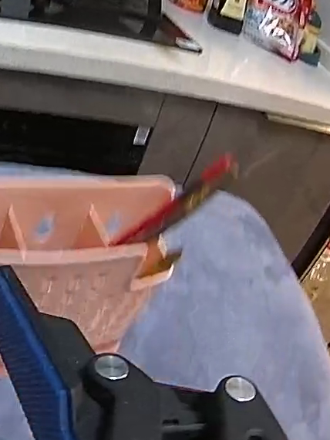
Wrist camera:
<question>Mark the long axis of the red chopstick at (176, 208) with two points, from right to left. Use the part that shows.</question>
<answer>(236, 161) and (114, 252)</answer>
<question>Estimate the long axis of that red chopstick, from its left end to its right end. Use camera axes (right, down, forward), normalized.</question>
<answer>x=0.79, y=-0.51, z=-0.34</answer>
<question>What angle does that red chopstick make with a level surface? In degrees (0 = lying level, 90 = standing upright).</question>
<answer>62 degrees</answer>
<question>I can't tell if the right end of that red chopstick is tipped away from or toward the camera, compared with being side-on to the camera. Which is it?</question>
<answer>Toward the camera</answer>
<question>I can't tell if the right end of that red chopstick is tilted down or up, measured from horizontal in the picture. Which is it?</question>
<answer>Up</answer>
